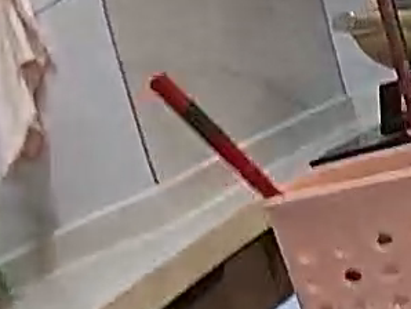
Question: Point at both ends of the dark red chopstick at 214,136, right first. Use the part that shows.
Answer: 275,197 and 153,75

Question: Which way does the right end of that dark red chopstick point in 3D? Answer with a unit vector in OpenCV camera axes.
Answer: (0.71, 0.70, 0.06)

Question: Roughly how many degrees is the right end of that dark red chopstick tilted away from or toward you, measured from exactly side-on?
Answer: away by 3 degrees

